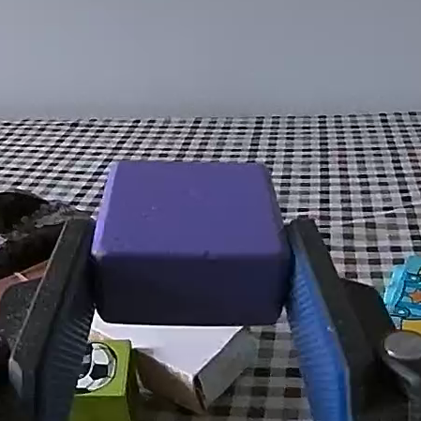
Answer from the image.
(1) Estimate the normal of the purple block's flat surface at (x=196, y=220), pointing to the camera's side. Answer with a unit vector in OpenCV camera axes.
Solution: (0.03, -0.78, -0.63)
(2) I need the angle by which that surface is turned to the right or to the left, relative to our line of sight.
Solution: right by 1 deg
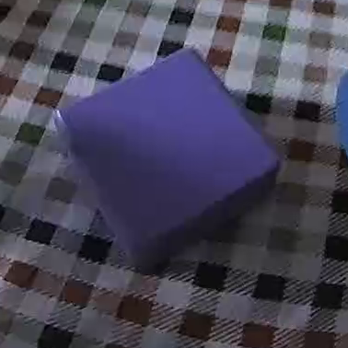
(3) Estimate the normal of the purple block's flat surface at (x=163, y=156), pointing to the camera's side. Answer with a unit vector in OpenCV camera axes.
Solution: (-0.03, -0.40, -0.92)
